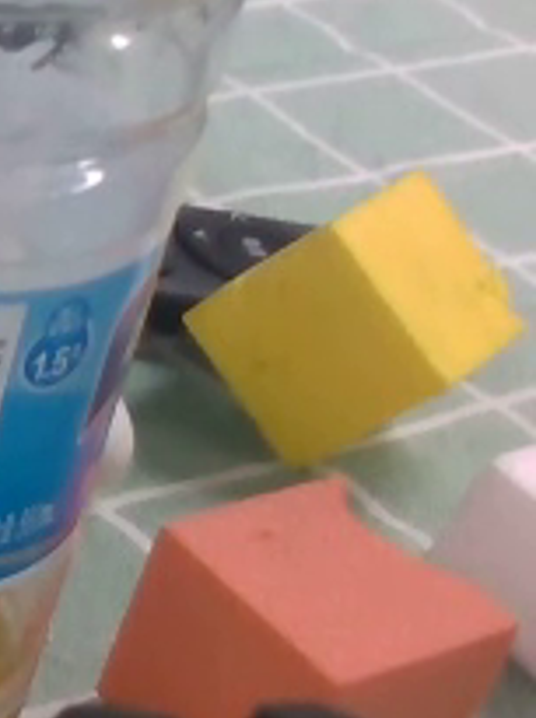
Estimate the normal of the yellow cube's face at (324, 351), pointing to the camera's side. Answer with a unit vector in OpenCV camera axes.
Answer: x=-0.54, y=0.15, z=-0.83
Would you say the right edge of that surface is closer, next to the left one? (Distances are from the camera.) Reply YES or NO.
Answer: YES
